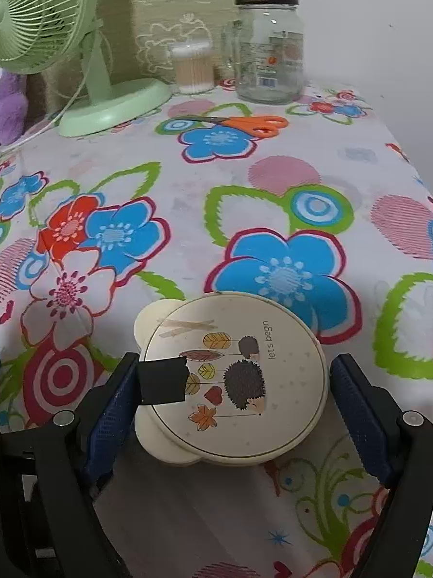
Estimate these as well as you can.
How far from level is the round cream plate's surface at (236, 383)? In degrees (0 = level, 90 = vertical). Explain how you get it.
Normal (right, down, forward): (0.05, -0.62, -0.79)
Up: (-0.12, -0.57, -0.81)
Result: 10 degrees
